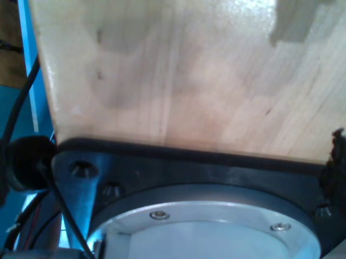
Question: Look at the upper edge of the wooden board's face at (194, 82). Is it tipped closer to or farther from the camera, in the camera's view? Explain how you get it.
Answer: Normal (right, down, forward): (-0.02, 0.71, -0.70)
Result: closer to the camera

